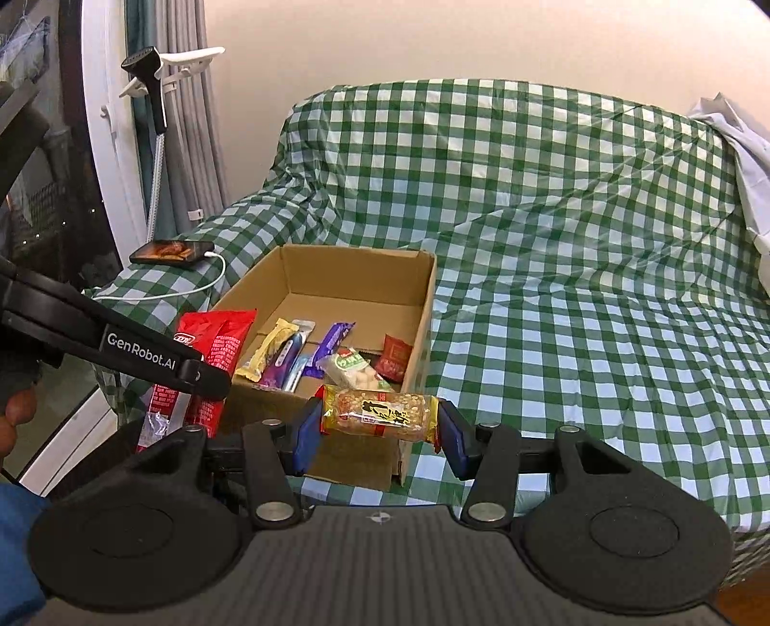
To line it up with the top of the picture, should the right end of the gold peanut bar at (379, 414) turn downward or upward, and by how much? Turn it 8° upward
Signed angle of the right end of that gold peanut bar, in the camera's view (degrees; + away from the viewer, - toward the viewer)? -5
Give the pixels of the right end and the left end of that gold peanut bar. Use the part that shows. (437, 422) and (321, 405)
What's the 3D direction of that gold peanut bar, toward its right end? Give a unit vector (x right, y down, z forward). x=0.99, y=0.11, z=-0.11
